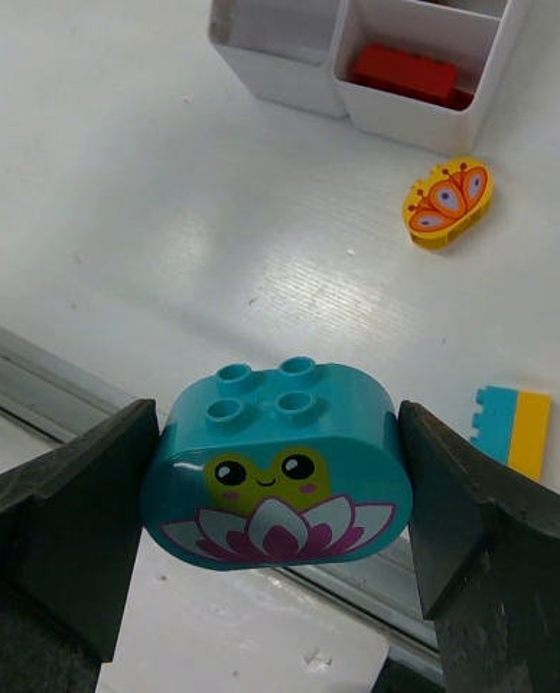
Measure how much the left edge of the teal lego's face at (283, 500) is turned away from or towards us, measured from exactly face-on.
0 degrees
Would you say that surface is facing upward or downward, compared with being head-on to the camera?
down
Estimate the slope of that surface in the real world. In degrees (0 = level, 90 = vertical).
36 degrees
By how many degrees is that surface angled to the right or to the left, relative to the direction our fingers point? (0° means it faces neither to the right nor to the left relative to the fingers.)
right by 2 degrees
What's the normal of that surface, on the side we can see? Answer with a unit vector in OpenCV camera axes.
(-0.01, 0.46, -0.89)
